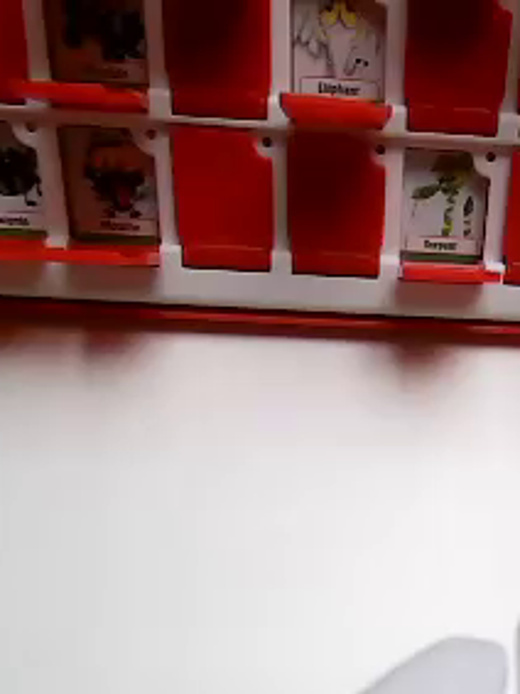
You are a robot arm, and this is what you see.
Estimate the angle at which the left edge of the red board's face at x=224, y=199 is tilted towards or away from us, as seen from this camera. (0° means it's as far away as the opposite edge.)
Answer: away by 7 degrees
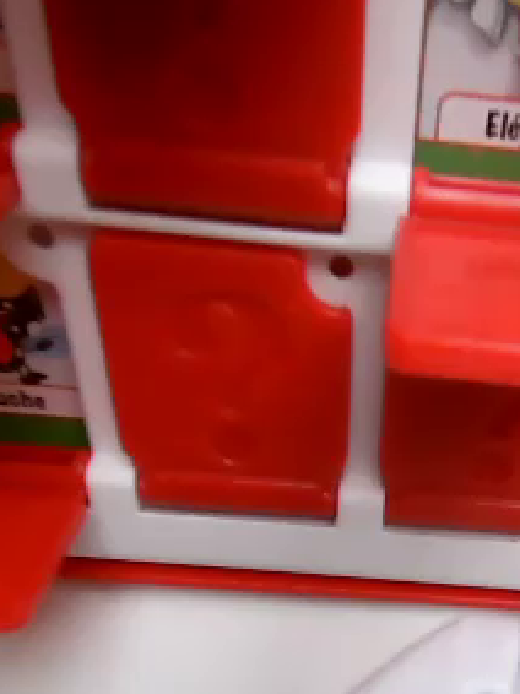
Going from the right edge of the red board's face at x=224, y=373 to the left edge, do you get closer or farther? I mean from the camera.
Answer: farther
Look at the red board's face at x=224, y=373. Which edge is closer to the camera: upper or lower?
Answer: upper
